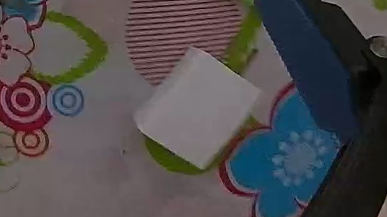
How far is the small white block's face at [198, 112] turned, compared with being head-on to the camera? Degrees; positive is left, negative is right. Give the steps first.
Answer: Normal (right, down, forward): (0.25, 0.20, -0.95)
Result: -15
